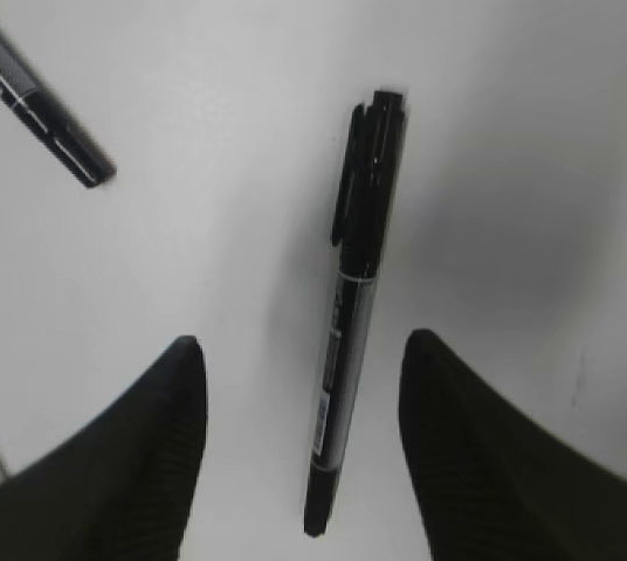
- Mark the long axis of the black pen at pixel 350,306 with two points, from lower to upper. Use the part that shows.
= 318,537 and 381,90
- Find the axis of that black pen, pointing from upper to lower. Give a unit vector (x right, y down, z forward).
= x=-0.11, y=0.92, z=0.37
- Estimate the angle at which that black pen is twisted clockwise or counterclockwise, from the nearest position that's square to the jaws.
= Clockwise by 6°.
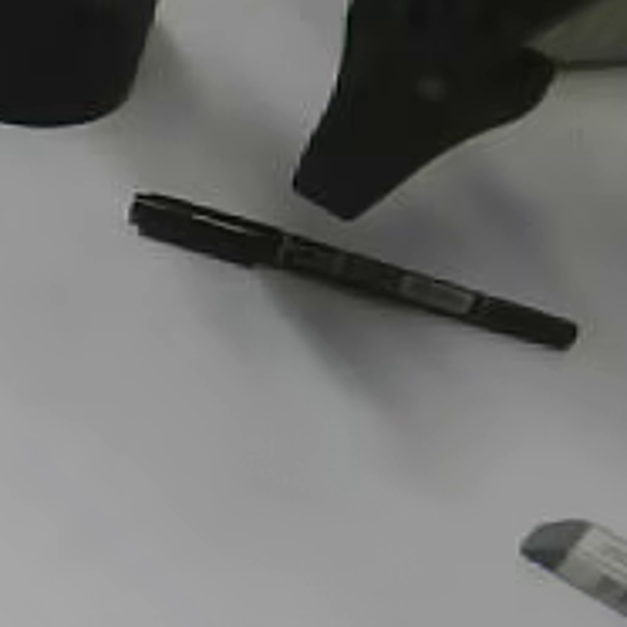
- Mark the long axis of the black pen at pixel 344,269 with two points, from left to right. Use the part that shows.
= 131,208 and 577,337
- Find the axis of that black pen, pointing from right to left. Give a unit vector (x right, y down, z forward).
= x=-0.94, y=-0.33, z=-0.08
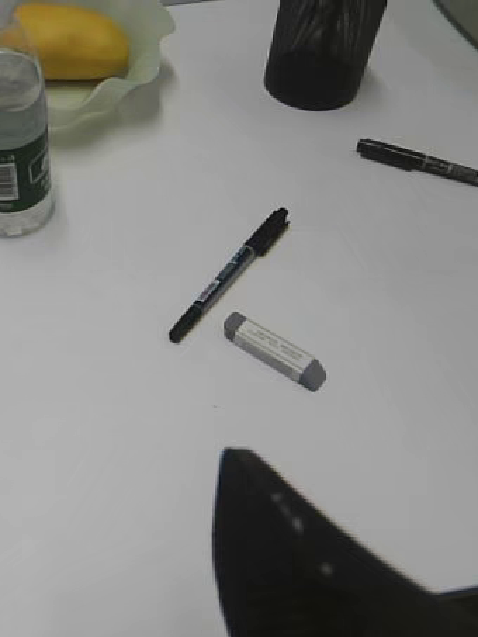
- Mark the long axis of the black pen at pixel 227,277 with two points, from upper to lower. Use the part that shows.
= 287,211 and 169,340
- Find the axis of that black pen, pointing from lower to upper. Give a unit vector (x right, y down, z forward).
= x=0.51, y=-0.62, z=0.60
